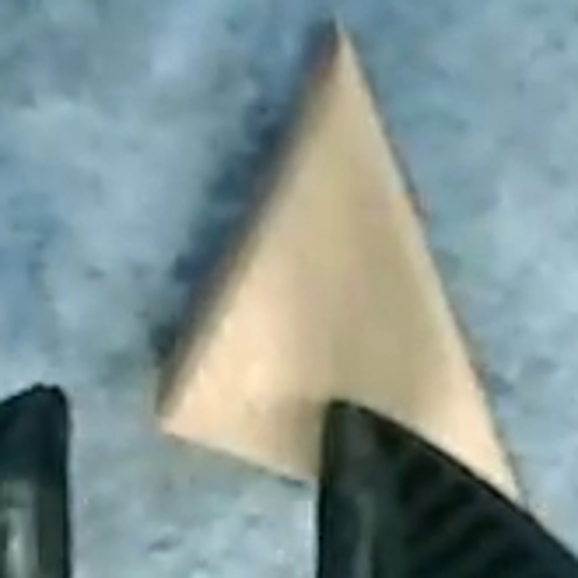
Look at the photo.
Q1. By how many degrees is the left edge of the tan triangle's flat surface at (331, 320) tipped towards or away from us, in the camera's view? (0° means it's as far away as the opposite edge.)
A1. towards by 6°

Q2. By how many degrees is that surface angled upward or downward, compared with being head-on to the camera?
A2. down by 32°

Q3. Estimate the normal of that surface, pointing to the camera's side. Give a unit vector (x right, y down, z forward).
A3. (0.06, 0.51, -0.86)

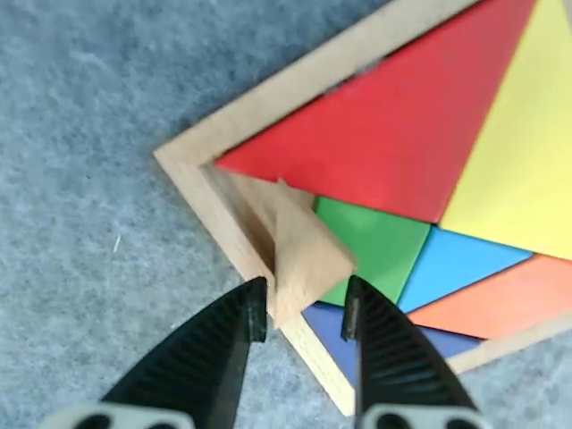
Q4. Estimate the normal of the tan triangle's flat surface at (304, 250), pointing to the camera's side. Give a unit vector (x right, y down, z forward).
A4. (-0.14, 0.34, -0.93)

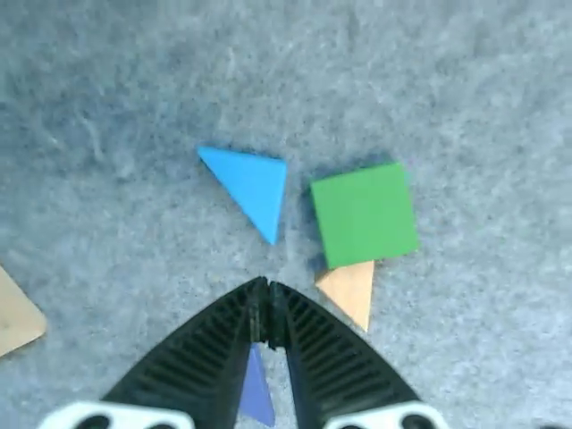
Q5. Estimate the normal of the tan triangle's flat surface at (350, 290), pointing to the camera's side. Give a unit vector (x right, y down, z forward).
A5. (0.01, 0.31, -0.95)

